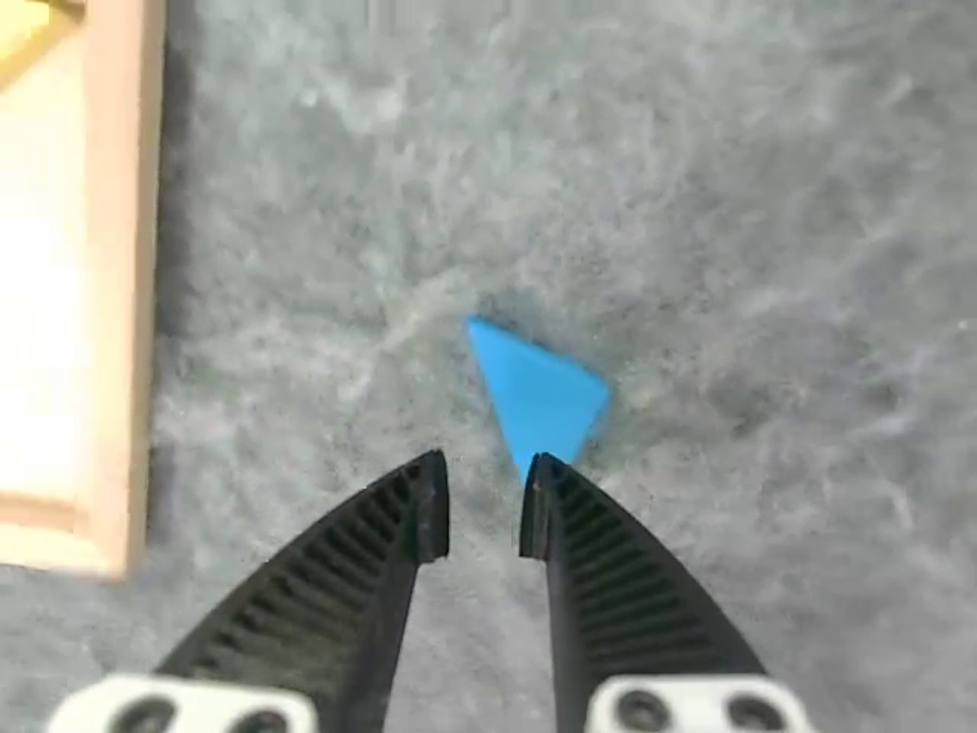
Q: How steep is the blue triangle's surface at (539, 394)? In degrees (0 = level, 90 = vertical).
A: 4 deg
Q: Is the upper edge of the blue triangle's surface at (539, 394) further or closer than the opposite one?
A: closer
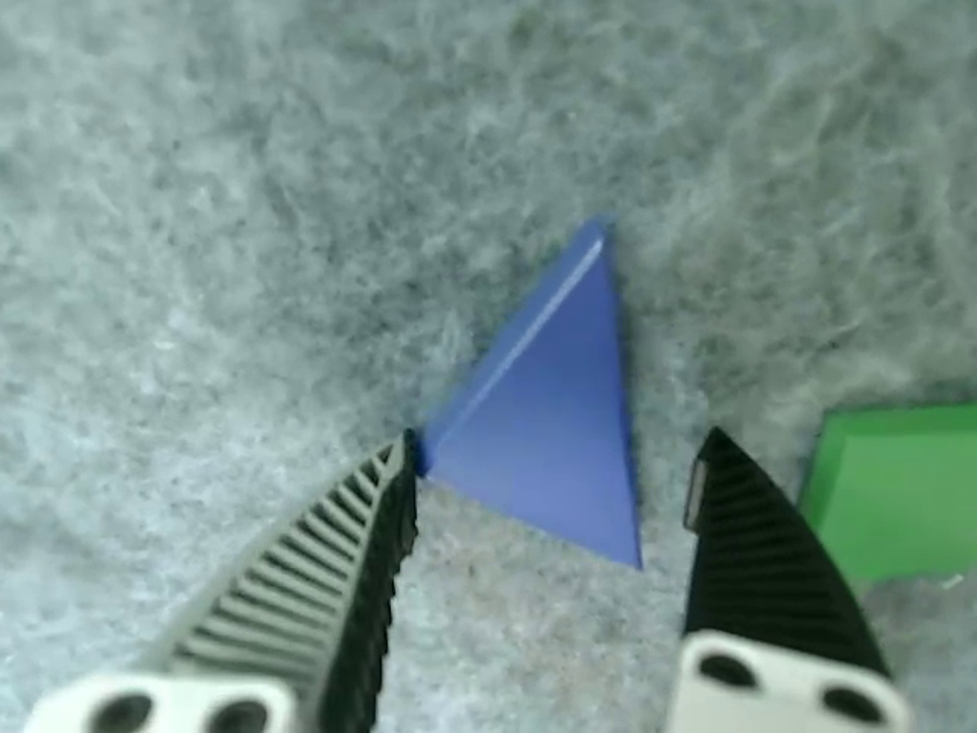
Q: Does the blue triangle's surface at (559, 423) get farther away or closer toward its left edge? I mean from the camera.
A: closer
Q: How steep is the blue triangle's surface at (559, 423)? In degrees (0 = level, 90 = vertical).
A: 2 deg
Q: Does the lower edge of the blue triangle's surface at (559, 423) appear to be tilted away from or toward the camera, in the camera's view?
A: away
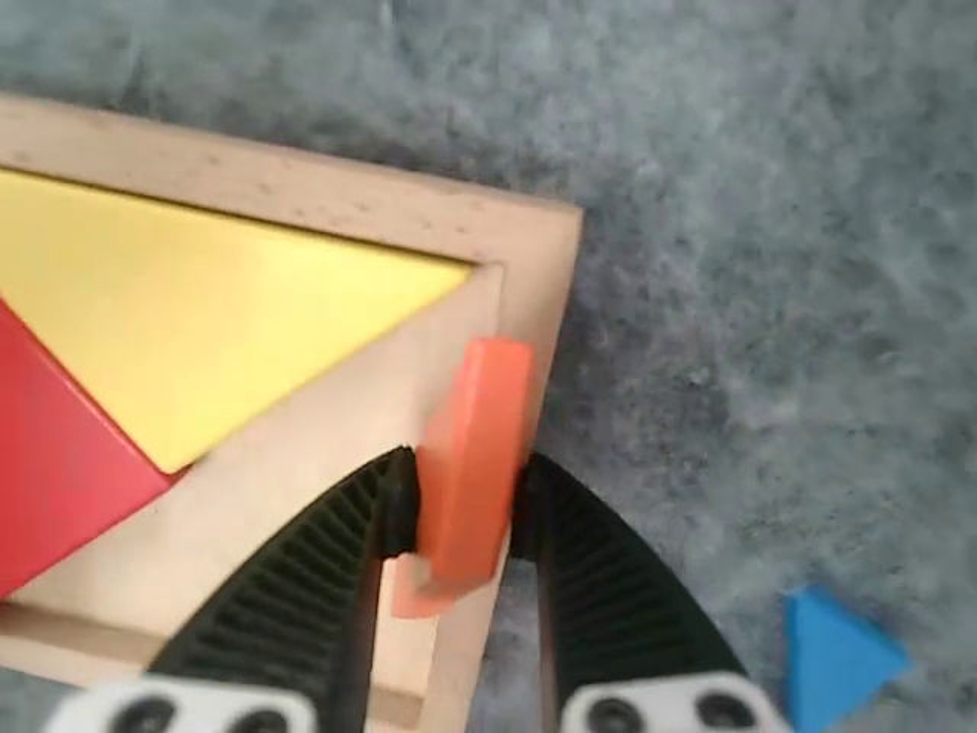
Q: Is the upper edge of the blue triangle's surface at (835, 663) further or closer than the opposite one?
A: closer
